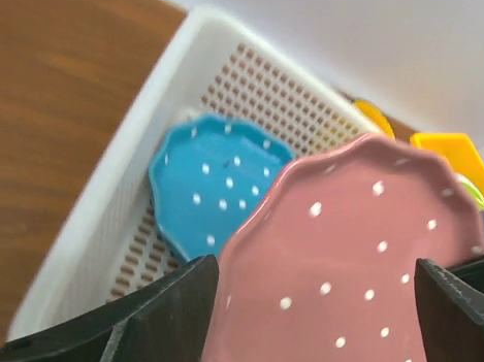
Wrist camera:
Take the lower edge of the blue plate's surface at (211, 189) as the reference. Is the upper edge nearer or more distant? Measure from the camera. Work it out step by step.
Normal (right, down, forward): x=0.52, y=-0.46, z=-0.72
Result: More distant

